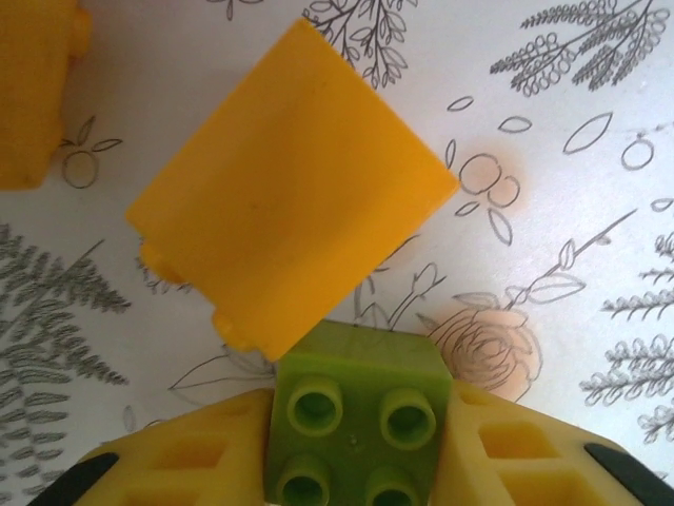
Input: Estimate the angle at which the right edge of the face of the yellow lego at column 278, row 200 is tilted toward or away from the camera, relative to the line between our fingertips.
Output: Toward by 2°.
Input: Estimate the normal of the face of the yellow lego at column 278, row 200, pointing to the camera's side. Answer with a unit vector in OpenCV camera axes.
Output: x=-0.06, y=0.18, z=-0.98
